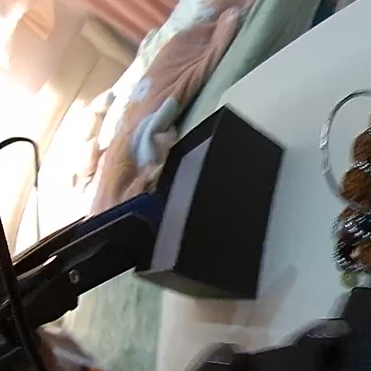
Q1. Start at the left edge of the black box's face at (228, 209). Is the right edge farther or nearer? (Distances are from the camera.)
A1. farther

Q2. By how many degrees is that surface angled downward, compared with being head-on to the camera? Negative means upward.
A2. -12

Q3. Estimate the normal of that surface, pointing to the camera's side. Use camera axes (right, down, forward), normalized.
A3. [0.40, -0.21, -0.89]

